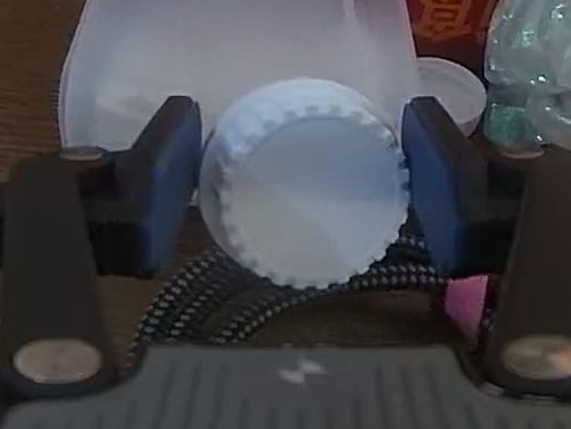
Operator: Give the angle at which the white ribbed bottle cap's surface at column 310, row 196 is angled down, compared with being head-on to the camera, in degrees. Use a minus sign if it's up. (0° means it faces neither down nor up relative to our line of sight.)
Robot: 21
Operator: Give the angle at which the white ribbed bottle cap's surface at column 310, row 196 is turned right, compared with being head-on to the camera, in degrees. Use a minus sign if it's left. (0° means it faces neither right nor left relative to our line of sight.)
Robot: 4
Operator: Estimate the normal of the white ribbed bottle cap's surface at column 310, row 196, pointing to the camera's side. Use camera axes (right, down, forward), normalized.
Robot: x=0.04, y=0.38, z=-0.92
